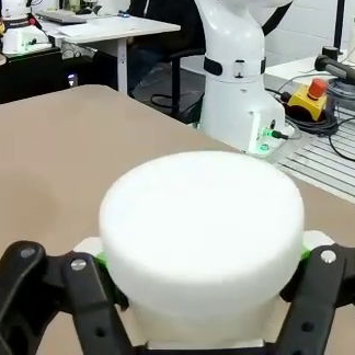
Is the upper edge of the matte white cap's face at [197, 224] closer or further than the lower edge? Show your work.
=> Normal (right, down, forward): (-0.09, -0.81, -0.58)
Result: further
